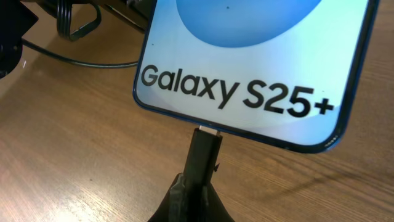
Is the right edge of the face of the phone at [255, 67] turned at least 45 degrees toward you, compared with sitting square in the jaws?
No.
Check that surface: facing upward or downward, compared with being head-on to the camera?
Up.
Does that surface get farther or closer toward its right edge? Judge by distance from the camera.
Closer.
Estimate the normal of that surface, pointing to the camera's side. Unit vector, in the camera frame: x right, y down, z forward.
(-0.42, -0.13, -0.90)
